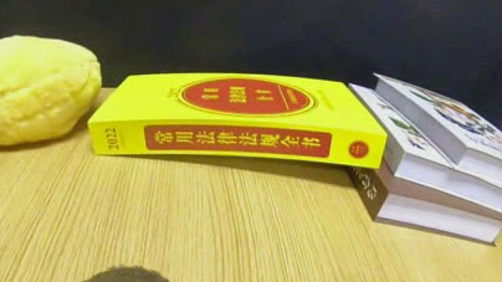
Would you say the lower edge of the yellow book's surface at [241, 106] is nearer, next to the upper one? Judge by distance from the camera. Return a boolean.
true
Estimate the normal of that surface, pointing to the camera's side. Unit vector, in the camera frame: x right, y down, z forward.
(0.05, -0.89, -0.44)
